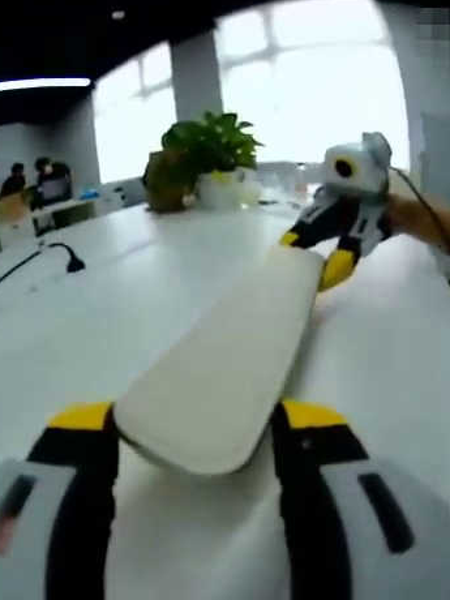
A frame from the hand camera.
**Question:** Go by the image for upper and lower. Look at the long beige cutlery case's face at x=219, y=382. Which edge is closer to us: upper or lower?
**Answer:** lower

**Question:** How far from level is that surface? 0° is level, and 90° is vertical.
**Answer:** 8°

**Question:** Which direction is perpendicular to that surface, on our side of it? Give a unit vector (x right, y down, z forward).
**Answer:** x=0.08, y=-0.86, z=-0.50

